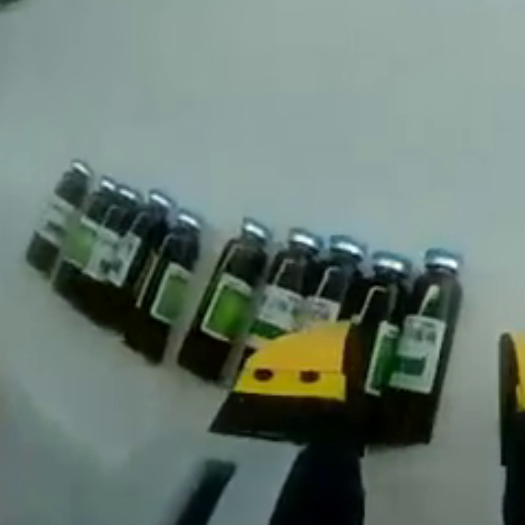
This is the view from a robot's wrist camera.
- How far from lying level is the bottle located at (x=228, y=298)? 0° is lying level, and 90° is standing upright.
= 0°
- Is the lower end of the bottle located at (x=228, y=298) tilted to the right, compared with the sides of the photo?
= no
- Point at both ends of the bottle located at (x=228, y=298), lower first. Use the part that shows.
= (x=198, y=373) and (x=261, y=224)
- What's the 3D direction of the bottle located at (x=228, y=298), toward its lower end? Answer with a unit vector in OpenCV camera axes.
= (-0.41, 0.90, -0.13)
